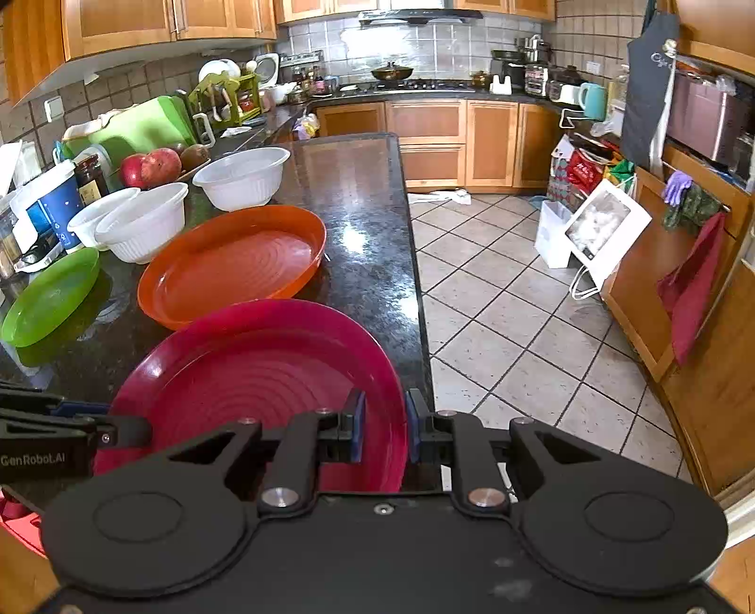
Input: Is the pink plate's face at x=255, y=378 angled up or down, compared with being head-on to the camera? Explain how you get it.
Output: Normal (right, down, forward): [-0.15, -0.67, -0.73]
Result: Up.
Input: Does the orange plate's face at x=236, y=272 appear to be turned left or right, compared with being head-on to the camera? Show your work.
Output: Normal (right, down, forward): [-0.09, -0.72, -0.68]
Result: Left.
